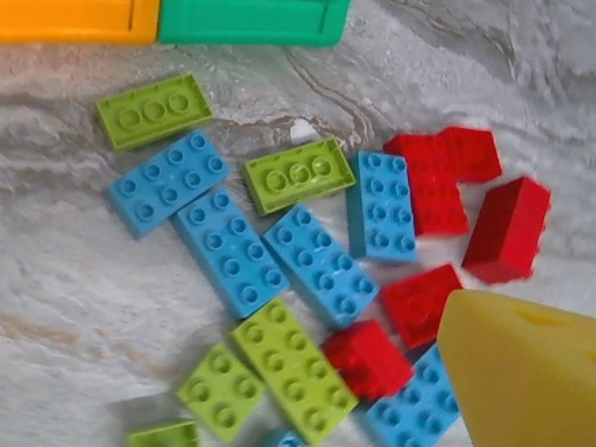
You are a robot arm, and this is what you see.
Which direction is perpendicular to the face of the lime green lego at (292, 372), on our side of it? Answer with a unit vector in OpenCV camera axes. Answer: (0.42, -0.27, -0.87)
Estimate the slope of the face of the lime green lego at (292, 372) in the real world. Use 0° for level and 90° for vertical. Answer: 1°
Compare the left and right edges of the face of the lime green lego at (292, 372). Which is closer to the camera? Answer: the left edge
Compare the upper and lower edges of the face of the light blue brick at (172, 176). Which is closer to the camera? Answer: the lower edge
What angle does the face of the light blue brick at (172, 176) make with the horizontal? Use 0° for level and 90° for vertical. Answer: 1°
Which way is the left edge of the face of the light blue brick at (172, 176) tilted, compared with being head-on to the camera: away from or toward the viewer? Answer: toward the viewer
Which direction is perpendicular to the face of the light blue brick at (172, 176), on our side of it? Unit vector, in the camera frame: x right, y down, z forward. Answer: (0.40, -0.25, -0.88)
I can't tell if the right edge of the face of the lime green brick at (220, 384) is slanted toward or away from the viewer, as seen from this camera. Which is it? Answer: away from the viewer
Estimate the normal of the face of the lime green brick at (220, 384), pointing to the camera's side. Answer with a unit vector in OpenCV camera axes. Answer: (0.38, -0.26, -0.89)
